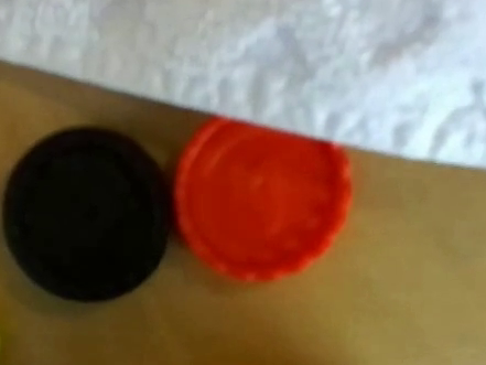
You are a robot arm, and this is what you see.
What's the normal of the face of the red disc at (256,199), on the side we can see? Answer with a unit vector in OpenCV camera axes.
(0.13, 0.09, -0.99)
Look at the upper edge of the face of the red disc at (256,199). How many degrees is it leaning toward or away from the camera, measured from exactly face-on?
Toward by 6°.
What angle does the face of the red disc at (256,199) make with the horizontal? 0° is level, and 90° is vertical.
0°.
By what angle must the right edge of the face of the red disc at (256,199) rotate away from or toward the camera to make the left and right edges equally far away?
Turn it toward the camera by 9°.
